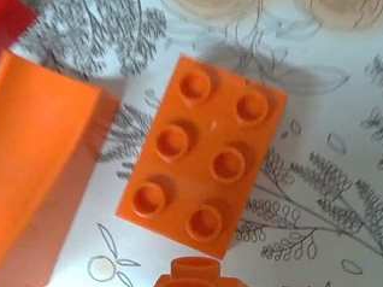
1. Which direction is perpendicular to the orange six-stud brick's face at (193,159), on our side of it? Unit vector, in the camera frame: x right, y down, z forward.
(-0.16, -0.11, -0.98)
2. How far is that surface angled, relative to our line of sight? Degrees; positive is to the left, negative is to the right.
9
